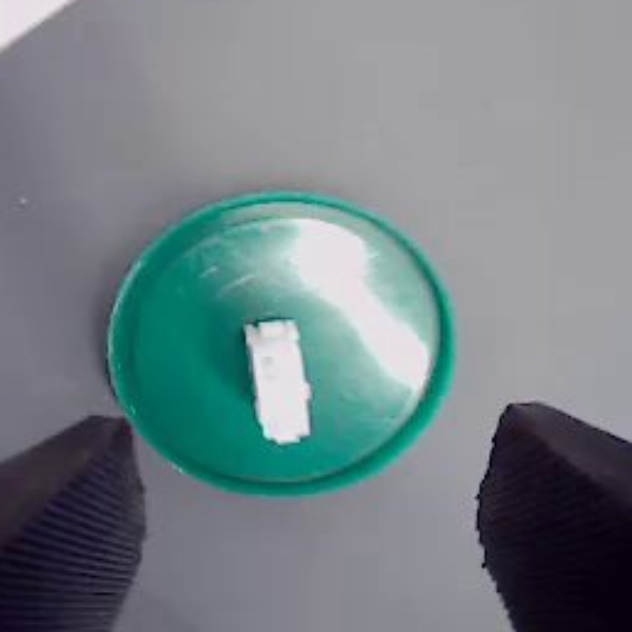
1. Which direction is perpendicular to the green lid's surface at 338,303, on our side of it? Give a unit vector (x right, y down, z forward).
[0.10, 0.24, -0.97]
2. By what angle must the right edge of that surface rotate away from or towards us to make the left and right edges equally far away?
Turn it towards us by 7 degrees.
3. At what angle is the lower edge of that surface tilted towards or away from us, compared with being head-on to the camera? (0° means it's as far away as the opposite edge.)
Away by 13 degrees.
